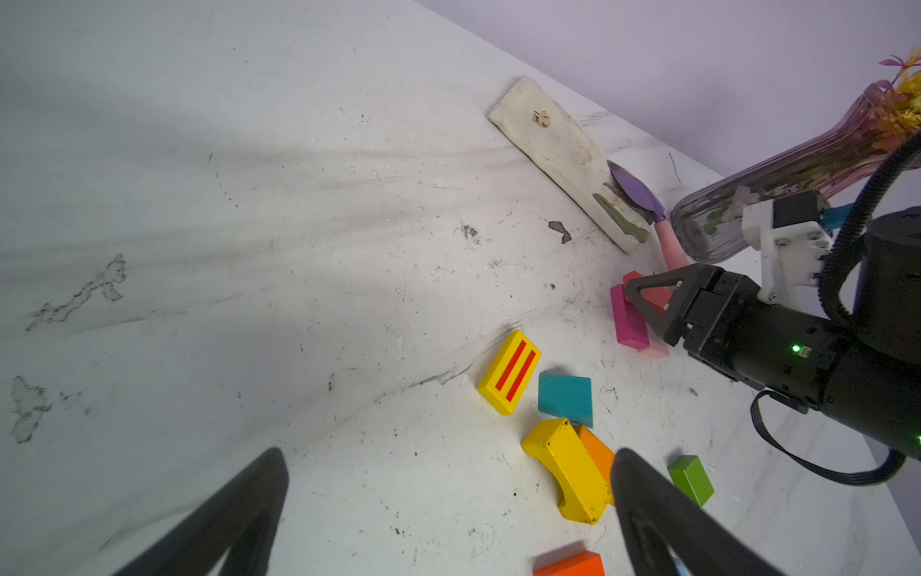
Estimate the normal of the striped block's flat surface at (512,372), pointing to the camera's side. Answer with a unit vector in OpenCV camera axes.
(0.44, -0.39, -0.80)

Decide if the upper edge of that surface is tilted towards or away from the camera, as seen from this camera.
Away from the camera.

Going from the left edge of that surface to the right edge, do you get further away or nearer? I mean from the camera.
Further away.

